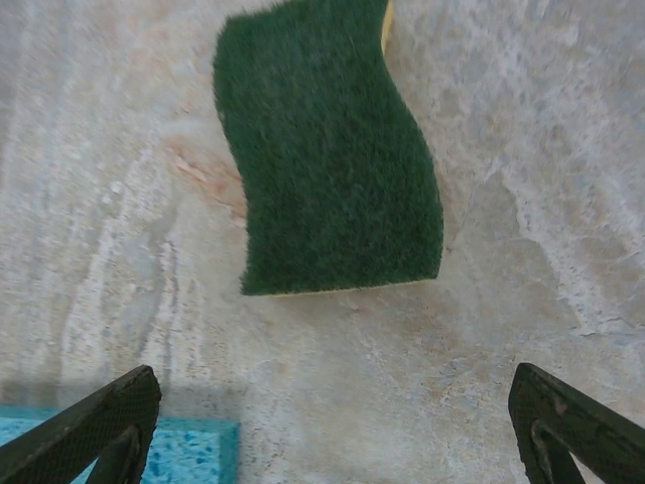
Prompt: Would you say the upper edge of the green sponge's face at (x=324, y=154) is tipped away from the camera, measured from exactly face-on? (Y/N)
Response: Y

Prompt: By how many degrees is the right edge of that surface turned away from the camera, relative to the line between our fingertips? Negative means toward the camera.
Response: -13

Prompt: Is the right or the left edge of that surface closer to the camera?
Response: the right edge

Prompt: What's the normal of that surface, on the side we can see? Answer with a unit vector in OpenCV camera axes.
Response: x=-0.25, y=-0.16, z=-0.96

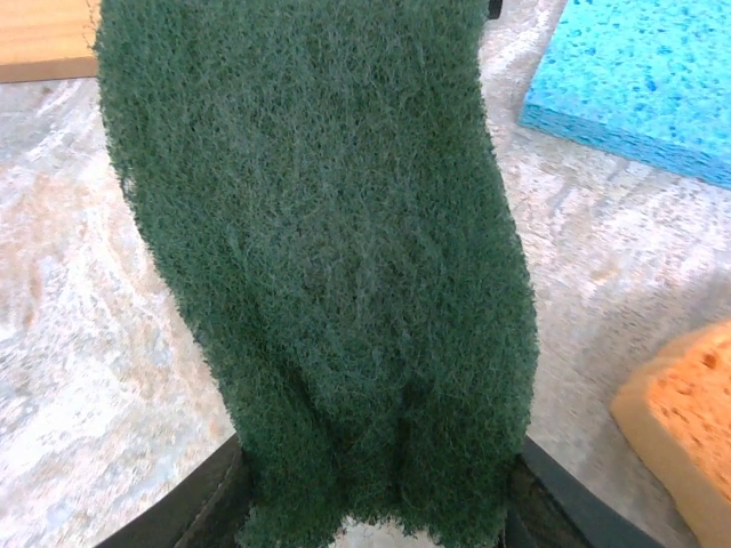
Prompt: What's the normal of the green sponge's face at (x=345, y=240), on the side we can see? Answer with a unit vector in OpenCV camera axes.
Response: x=-0.07, y=0.12, z=-0.99

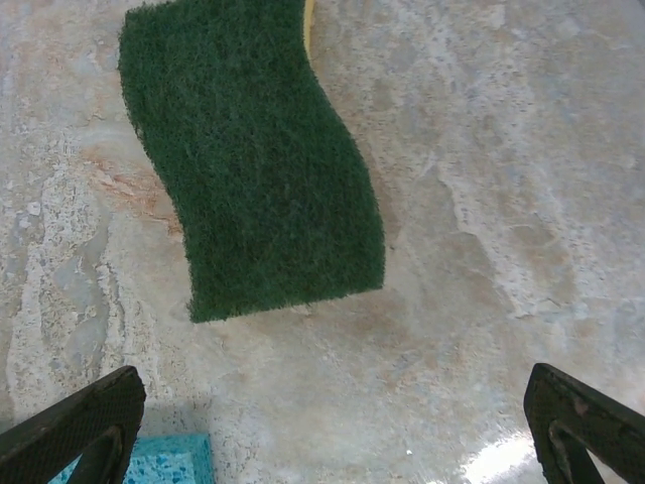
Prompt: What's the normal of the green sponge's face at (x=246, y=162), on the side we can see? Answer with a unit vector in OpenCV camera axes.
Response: x=-0.14, y=0.01, z=-0.99

